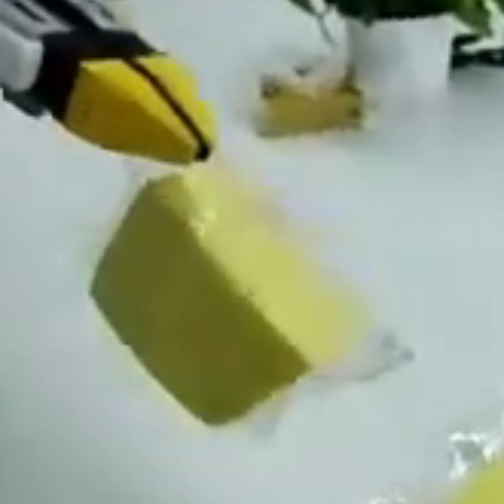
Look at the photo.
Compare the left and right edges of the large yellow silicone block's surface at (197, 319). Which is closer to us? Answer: Right.
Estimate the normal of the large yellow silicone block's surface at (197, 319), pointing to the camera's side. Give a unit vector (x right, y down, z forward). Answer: x=-0.55, y=0.29, z=-0.78
